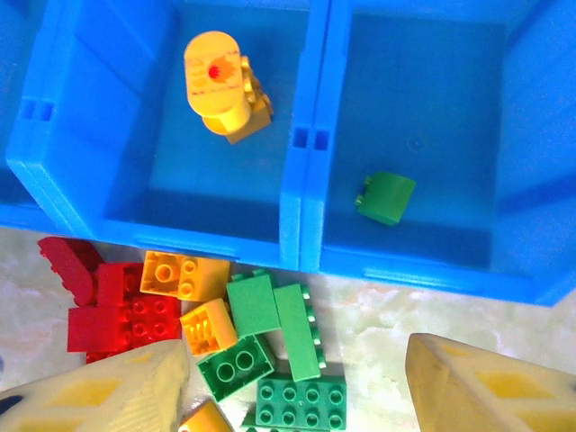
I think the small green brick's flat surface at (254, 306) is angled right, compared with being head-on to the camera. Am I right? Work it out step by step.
Normal (right, down, forward): (-0.08, -0.16, -0.98)
Result: no
